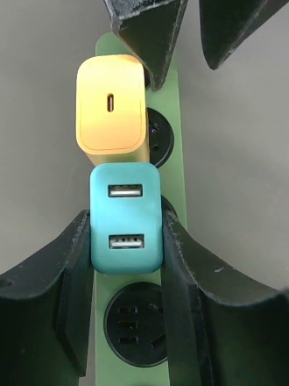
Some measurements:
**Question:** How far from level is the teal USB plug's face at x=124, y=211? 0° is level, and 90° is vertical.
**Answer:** 7°

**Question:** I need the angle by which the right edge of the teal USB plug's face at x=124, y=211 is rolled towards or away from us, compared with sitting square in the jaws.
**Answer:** 0°

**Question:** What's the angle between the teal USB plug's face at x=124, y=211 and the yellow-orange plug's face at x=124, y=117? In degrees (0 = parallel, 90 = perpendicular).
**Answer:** 4°

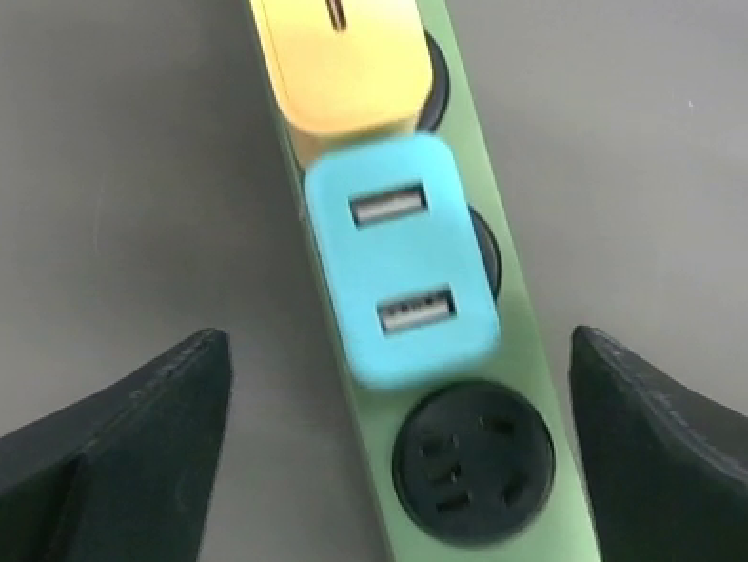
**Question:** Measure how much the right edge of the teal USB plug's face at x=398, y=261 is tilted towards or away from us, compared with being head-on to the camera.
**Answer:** Away by 6°

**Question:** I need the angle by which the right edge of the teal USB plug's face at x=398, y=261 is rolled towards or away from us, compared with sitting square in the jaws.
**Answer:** Away by 7°

